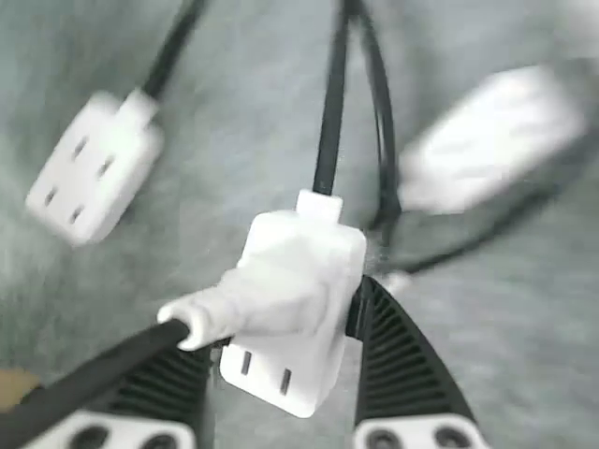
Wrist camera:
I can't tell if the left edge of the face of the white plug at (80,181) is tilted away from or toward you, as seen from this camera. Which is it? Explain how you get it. Normal (right, down, forward): (-0.10, 0.12, -0.99)
Result: Away from me
